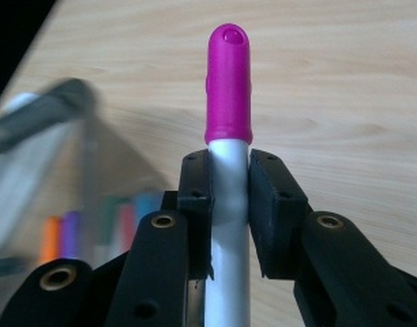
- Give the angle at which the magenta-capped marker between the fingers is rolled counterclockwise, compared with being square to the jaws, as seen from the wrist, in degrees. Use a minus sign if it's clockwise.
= 2
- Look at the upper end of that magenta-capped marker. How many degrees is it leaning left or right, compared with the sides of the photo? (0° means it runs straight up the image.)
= 2° left
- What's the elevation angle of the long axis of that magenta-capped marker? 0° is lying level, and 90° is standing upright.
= 16°
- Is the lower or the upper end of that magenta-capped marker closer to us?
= the lower end
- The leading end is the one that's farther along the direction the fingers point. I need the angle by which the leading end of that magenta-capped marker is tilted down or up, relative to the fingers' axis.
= 63° up
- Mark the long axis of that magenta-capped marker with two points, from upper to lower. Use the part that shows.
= 226,24 and 231,142
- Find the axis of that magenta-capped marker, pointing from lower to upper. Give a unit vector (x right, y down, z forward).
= [-0.02, -0.99, 0.15]
